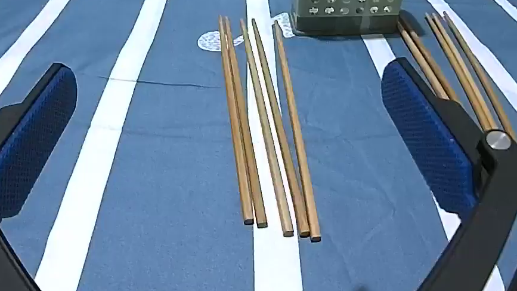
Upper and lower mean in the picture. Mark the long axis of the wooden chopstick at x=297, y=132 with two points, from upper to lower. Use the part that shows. x=275, y=21 and x=316, y=241
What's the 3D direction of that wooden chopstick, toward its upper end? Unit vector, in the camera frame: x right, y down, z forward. (-0.07, -0.78, 0.62)
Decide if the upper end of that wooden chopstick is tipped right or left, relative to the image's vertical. left
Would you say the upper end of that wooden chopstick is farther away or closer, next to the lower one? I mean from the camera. farther away
